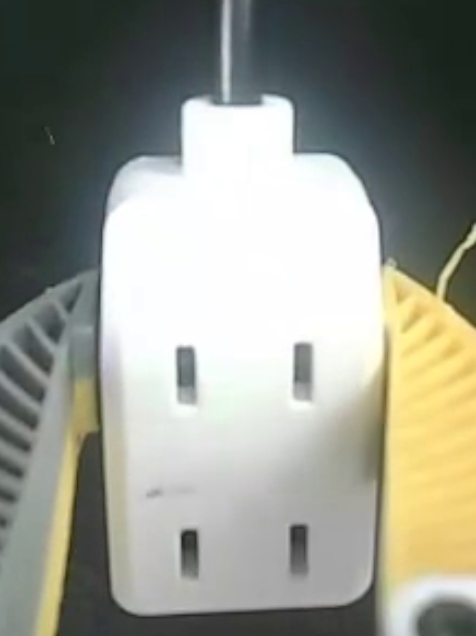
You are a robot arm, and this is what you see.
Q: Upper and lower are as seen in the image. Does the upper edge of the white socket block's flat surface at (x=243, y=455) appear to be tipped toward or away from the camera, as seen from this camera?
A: toward
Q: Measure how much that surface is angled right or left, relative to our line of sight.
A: 3° right
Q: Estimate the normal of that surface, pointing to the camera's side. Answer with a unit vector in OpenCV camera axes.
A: [0.03, 0.43, -0.90]
